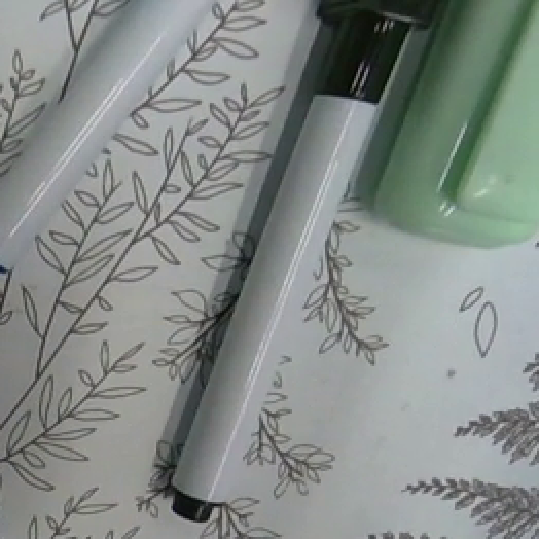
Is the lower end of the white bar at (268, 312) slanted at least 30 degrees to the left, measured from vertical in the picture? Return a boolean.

False

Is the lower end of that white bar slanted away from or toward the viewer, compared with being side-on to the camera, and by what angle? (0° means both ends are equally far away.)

6 degrees away

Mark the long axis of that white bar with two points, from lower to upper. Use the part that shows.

(198, 499) and (346, 98)

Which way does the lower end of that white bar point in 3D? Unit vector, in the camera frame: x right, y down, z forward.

x=-0.29, y=0.96, z=0.06

